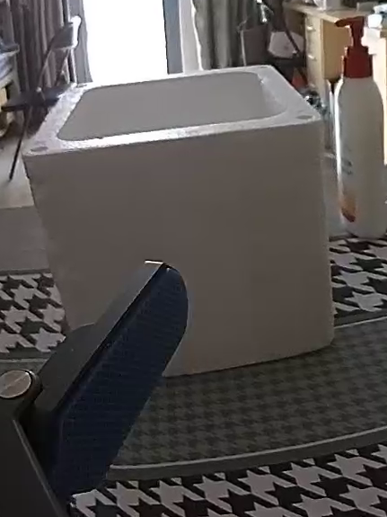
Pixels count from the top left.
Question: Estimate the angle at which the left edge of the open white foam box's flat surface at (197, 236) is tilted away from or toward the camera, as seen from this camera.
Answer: toward the camera by 5°

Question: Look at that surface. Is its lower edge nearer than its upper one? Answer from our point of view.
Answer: no

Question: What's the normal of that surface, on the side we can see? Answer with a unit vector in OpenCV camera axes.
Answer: (0.07, 0.49, -0.87)

